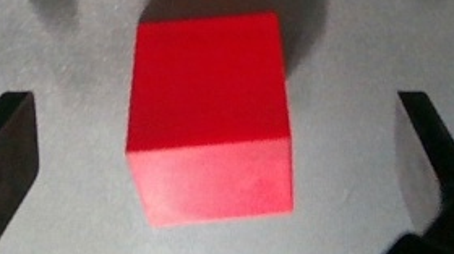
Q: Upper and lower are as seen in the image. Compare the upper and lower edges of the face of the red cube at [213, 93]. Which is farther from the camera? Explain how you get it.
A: Normal (right, down, forward): [-0.08, -0.51, -0.86]
Result: The upper edge
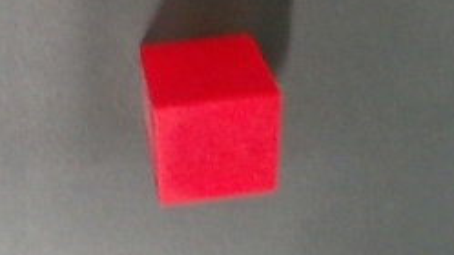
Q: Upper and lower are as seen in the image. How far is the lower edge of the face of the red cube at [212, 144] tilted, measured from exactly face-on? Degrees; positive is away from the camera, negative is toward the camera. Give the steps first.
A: Normal (right, down, forward): [0.23, 0.56, -0.80]
Result: 36
